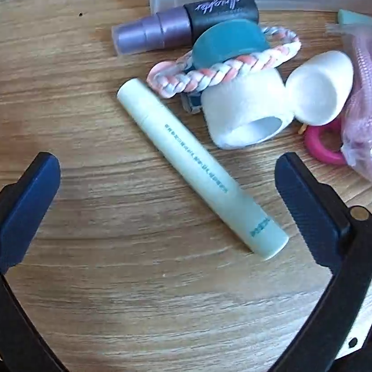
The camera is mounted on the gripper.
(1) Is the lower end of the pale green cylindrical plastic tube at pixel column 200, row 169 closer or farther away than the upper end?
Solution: Closer.
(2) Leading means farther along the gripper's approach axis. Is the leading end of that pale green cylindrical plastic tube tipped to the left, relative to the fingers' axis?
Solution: Yes.
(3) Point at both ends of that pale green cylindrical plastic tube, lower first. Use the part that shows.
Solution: column 278, row 252 and column 125, row 83
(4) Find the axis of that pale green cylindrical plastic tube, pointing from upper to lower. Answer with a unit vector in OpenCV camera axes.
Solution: x=0.64, y=0.75, z=-0.13
